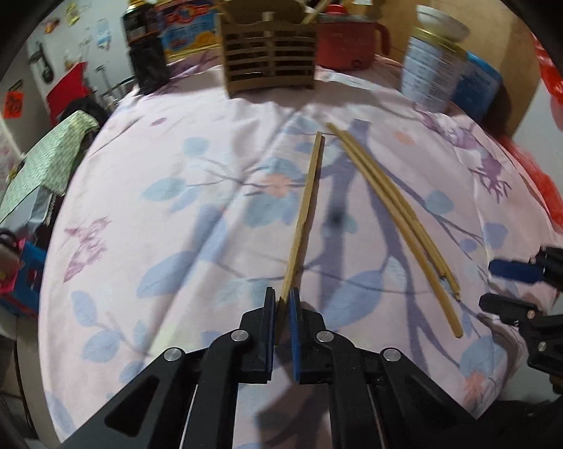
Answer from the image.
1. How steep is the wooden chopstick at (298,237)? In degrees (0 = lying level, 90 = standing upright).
0°
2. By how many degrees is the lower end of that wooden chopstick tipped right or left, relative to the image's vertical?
left by 13°
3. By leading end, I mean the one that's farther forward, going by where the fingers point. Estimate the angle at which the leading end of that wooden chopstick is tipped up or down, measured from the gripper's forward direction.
up by 46°
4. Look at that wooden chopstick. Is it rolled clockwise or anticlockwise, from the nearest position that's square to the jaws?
clockwise
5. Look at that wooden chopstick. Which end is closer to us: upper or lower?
lower
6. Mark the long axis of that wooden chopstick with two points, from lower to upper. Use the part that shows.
(273,342) and (321,132)
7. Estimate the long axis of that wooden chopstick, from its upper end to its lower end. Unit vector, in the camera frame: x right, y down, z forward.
x=-0.23, y=0.82, z=-0.53
